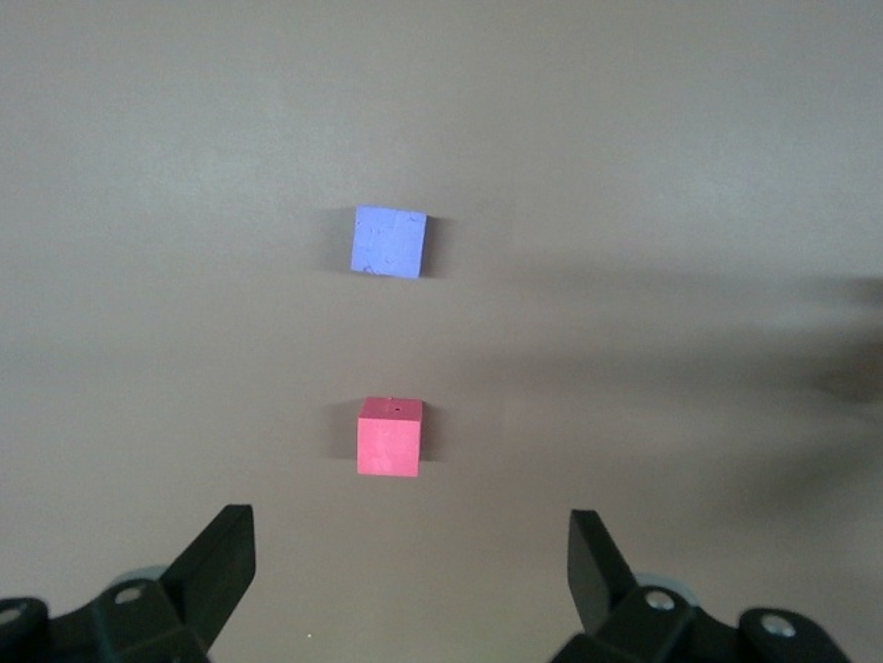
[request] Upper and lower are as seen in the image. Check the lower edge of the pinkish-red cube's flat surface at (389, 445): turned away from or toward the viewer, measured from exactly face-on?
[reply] away
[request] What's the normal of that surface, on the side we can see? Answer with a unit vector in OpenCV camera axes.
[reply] (0.02, 0.20, -0.98)
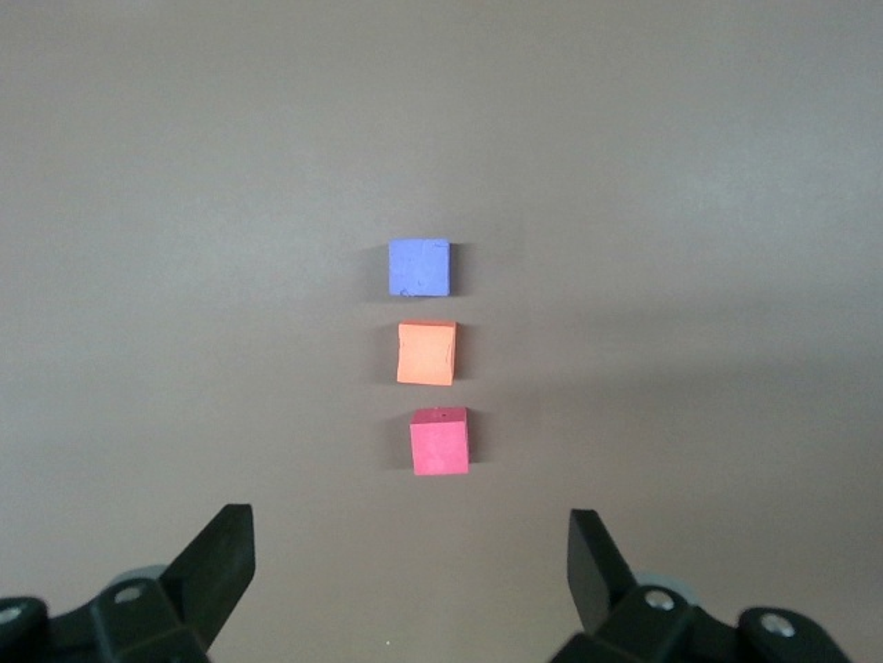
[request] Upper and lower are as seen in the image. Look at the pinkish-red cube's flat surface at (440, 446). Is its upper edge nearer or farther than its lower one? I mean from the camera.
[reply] nearer
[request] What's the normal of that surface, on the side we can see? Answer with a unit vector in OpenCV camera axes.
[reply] (-0.05, 0.10, -0.99)
